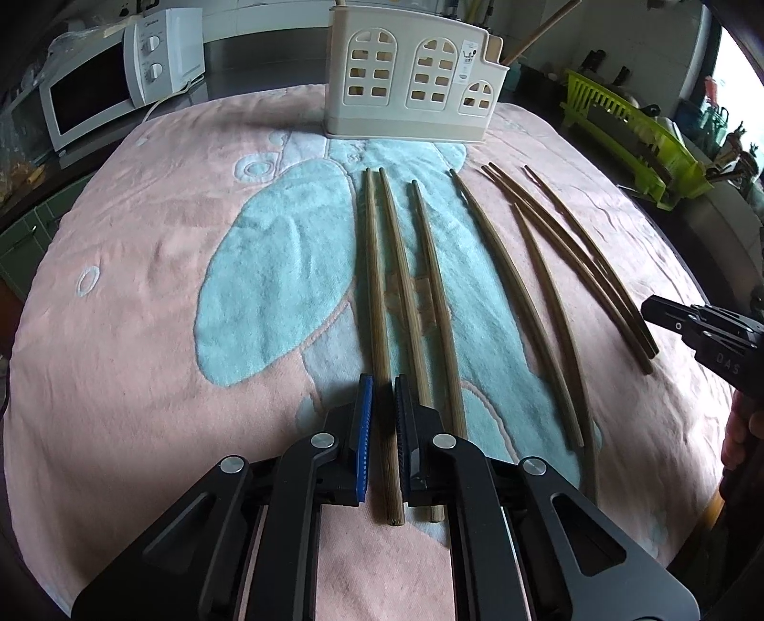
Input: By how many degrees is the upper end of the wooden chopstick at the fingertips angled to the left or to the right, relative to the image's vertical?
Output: 4 degrees left
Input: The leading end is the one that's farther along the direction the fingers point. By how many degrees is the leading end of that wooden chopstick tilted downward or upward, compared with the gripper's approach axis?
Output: 42 degrees up
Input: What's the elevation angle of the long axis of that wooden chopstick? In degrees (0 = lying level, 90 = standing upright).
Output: 0 degrees
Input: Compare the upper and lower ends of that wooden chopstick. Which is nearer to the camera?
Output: lower
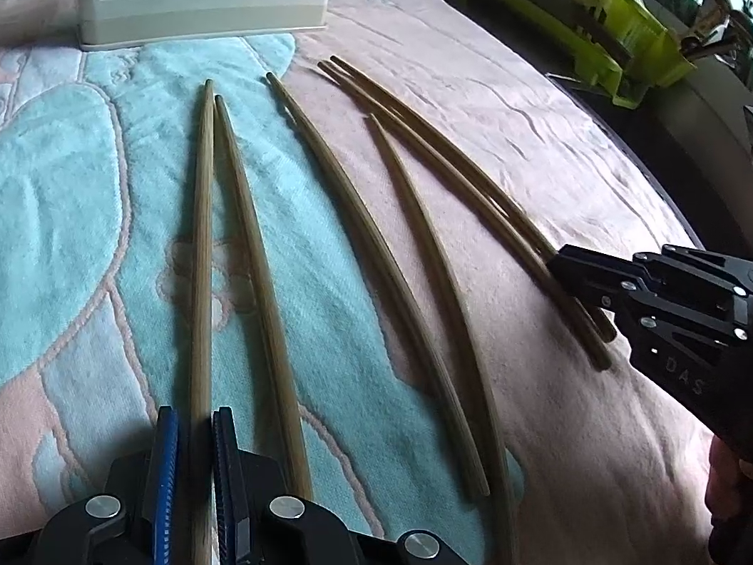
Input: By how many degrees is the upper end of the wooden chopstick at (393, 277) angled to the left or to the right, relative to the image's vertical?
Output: 27 degrees left
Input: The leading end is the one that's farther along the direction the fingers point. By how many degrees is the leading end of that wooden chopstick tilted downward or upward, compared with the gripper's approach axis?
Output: 44 degrees up
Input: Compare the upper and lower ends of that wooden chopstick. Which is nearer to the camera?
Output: lower
